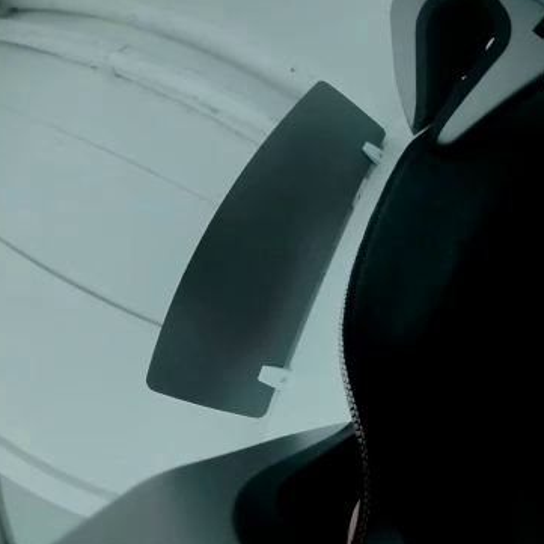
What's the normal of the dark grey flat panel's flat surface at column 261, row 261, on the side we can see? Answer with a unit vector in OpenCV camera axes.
(0.21, -0.11, -0.97)

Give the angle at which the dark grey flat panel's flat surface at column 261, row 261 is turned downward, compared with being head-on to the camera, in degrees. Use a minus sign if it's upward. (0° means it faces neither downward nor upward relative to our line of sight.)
-9

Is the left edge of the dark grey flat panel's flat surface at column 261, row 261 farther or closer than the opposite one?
Closer

